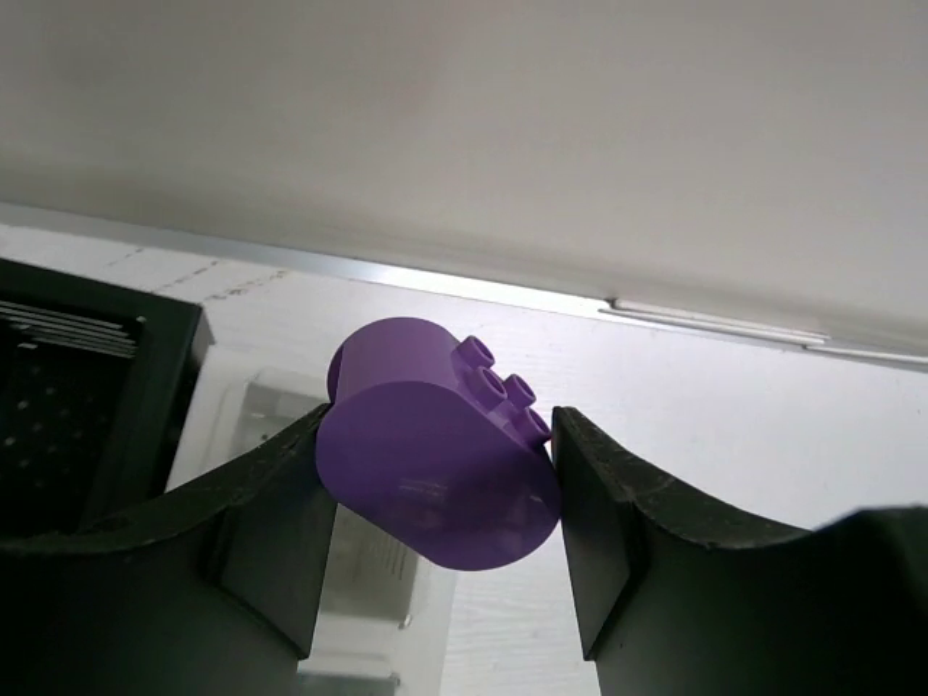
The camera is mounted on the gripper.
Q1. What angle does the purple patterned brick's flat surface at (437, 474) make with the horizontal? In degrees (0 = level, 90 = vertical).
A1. 43 deg

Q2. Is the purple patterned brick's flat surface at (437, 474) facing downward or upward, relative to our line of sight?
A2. down

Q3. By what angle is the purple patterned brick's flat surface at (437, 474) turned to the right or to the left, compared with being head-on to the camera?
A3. 0 deg

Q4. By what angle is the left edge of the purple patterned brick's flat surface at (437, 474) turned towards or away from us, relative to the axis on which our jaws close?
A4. towards by 2 deg

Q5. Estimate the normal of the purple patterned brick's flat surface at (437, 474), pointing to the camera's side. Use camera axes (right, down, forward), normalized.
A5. x=0.03, y=0.43, z=-0.90

